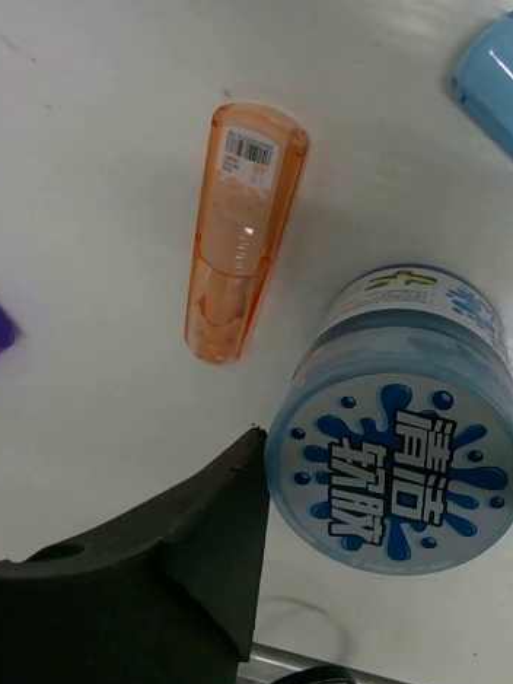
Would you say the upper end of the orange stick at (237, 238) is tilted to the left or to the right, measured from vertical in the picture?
To the right

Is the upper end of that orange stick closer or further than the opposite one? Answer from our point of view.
Closer

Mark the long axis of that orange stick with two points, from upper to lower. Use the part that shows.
(269, 108) and (207, 362)

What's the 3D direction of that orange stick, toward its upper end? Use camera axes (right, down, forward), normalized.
(0.23, -0.81, -0.54)

